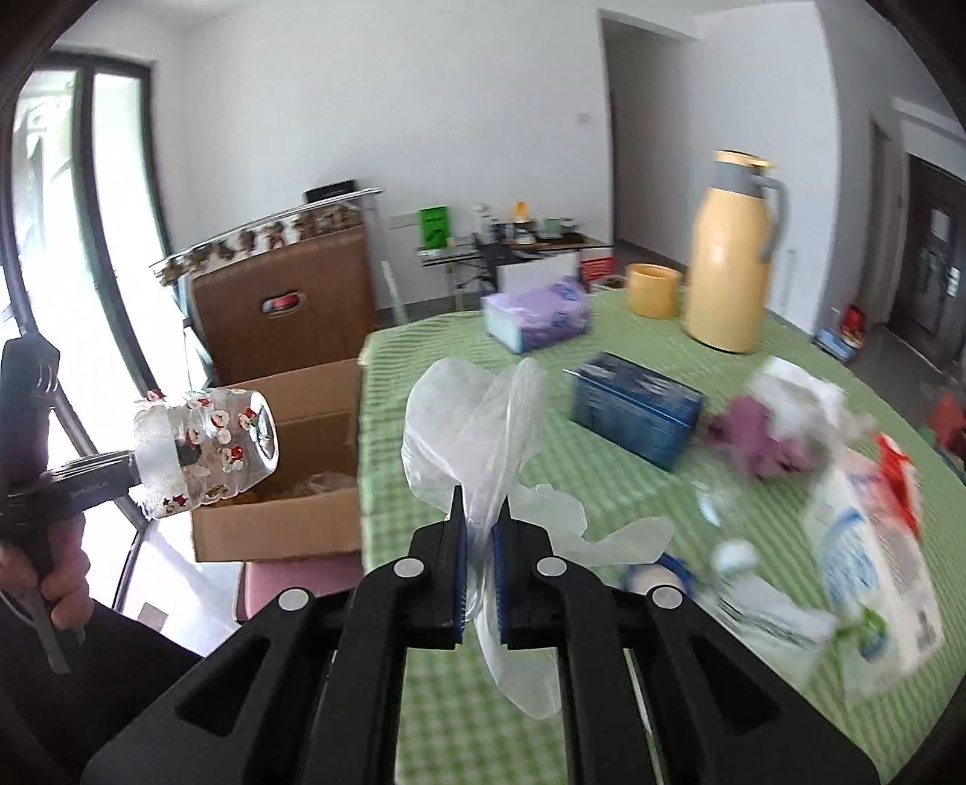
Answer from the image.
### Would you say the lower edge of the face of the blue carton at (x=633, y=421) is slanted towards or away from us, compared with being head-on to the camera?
away from us

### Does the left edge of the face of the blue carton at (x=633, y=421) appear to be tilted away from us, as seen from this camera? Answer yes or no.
yes

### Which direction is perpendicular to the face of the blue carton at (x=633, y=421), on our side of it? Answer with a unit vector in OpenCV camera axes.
(-0.74, 0.41, -0.54)

